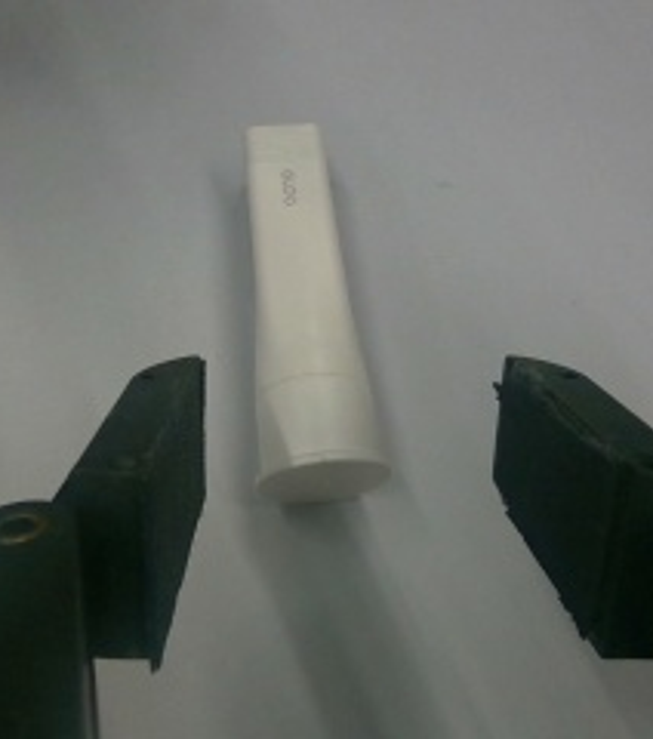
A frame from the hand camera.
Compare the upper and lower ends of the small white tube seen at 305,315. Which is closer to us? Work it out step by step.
Ends: upper 276,123; lower 331,500
Axis, lower to upper (right, down, forward): x=-0.14, y=-0.88, z=0.45
Result: The lower end
